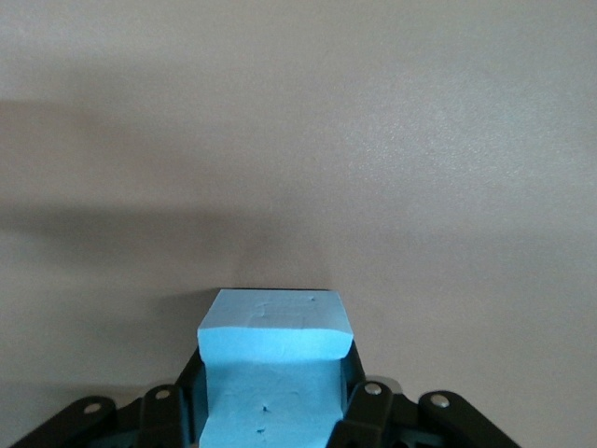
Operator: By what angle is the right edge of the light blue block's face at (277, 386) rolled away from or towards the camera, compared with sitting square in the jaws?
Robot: 1 degree away
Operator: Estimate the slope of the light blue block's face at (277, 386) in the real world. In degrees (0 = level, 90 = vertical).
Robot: 2 degrees
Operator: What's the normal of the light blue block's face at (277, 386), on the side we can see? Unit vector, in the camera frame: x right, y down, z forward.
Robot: x=0.02, y=0.06, z=-1.00
